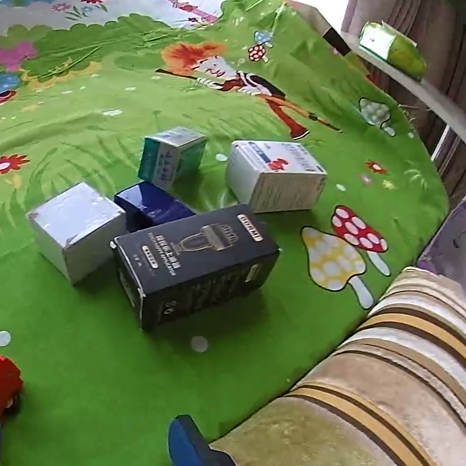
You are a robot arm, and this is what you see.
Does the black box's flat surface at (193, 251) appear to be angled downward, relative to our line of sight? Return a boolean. false
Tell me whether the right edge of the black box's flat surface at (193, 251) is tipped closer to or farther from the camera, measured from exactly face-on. farther
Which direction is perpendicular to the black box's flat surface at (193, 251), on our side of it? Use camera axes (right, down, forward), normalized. [0.26, -0.65, -0.71]
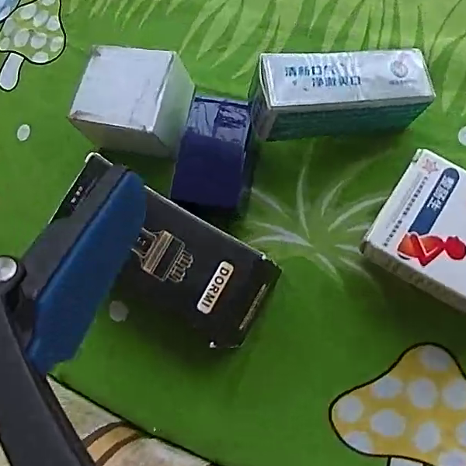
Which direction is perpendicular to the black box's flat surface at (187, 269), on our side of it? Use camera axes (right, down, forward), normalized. [-0.25, -0.18, -0.95]
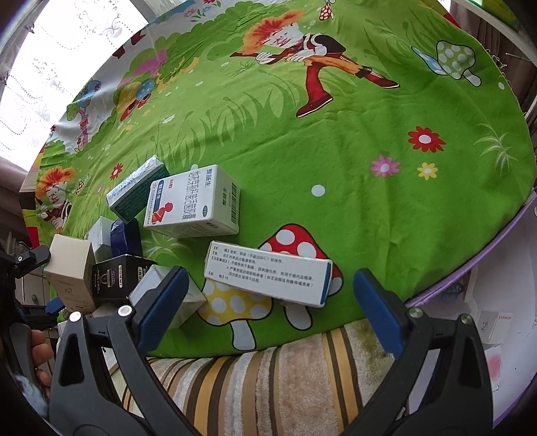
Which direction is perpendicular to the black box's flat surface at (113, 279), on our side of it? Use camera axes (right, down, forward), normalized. [-0.32, -0.27, -0.91]
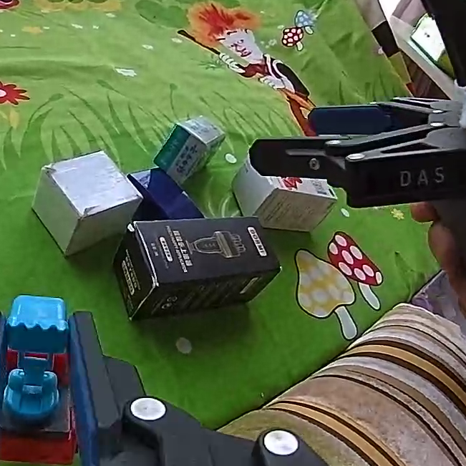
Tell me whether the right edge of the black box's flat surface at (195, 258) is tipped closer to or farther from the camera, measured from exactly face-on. farther
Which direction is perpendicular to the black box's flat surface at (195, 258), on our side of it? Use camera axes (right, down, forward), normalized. [0.48, -0.59, -0.65]
